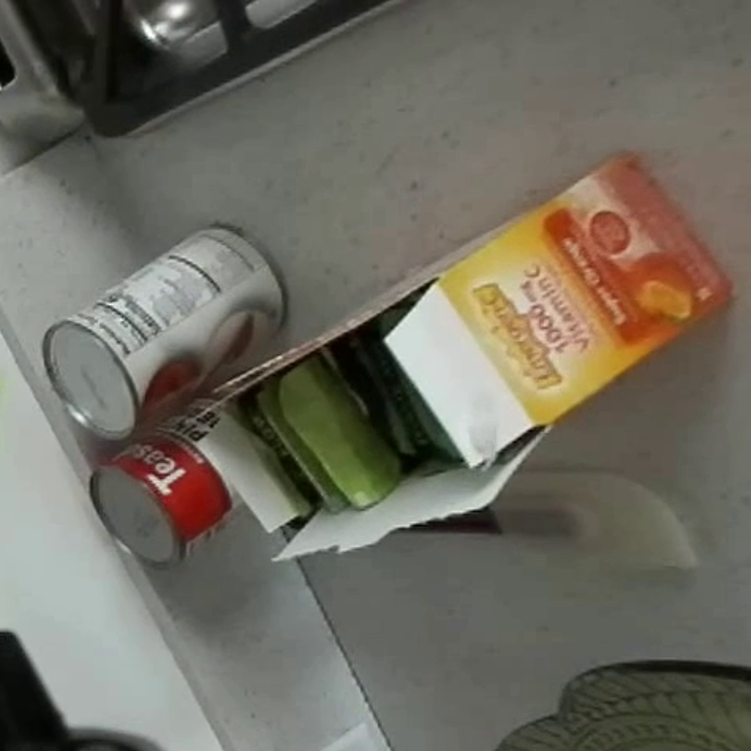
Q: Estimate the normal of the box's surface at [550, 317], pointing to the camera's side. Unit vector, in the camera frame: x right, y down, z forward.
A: (0.55, -0.27, -0.79)
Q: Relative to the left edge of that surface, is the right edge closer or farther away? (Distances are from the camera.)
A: farther away
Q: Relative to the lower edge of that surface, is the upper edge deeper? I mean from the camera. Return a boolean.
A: true
